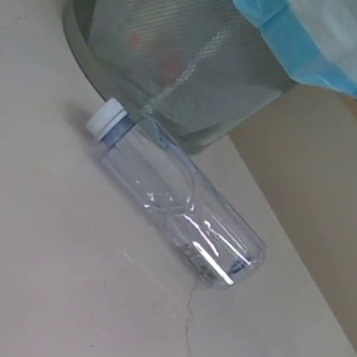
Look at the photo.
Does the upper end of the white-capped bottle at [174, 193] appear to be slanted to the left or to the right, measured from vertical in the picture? Left.
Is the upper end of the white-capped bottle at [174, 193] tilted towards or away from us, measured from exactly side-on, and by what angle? Towards by 6 degrees.
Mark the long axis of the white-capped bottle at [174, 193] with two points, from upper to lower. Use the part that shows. [102, 107] and [244, 278]
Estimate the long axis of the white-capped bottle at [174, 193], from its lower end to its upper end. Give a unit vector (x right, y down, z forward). x=-0.64, y=-0.76, z=-0.08
